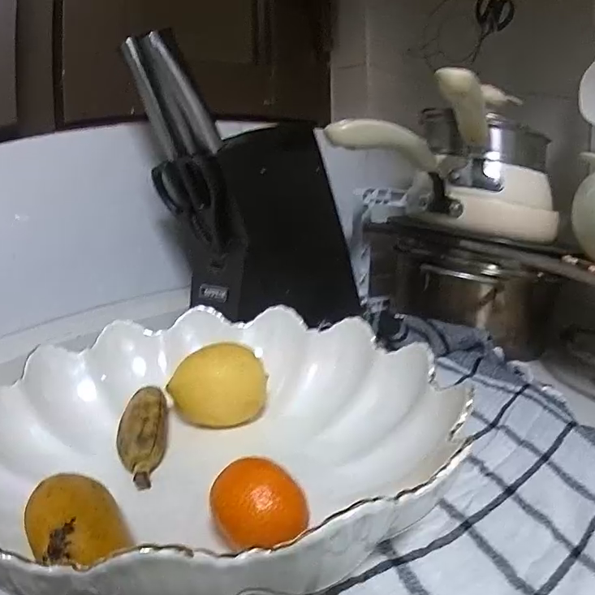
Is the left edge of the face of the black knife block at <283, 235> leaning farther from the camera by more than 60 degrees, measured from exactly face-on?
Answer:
nope
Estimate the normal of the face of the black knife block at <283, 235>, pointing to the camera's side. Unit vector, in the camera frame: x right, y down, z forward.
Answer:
(0.63, 0.16, -0.76)
